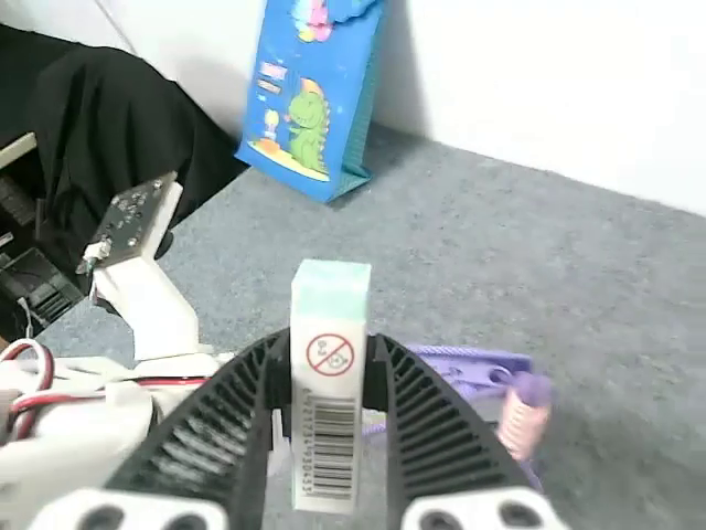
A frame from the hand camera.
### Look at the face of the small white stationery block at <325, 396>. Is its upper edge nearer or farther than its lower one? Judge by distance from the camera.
Nearer.

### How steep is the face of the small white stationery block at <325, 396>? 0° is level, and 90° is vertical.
68 deg.

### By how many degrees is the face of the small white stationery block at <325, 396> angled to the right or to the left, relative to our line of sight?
5 deg to the left.

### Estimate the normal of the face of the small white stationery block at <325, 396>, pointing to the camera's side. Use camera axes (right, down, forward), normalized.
(-0.03, 0.39, -0.92)

